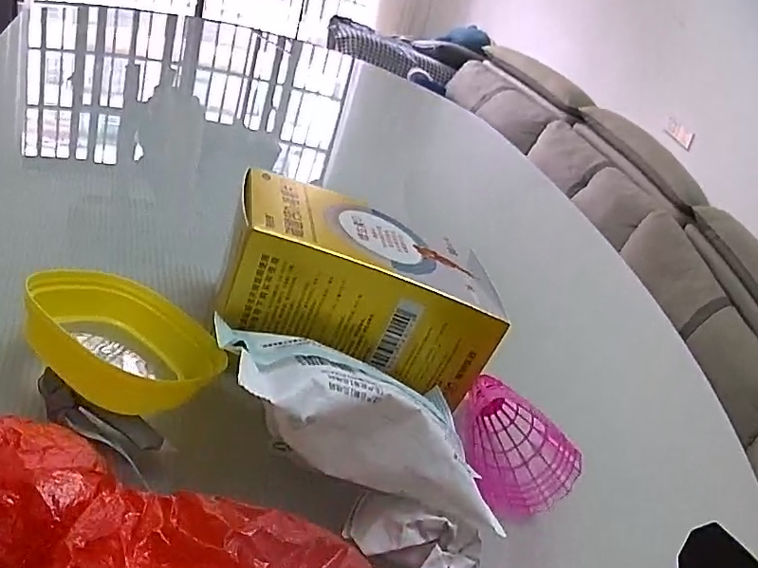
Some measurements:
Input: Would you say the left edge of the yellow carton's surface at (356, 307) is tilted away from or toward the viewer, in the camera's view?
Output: toward
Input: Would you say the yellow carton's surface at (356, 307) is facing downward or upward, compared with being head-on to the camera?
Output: down
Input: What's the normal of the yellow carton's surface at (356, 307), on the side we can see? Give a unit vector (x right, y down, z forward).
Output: (0.18, 0.48, -0.86)
